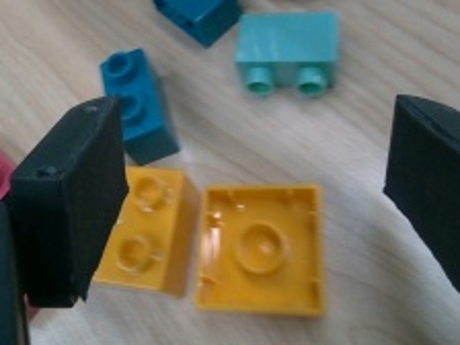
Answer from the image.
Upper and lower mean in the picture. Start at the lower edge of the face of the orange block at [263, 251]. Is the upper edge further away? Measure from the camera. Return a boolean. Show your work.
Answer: Normal (right, down, forward): (-0.20, -0.34, -0.92)
Result: True
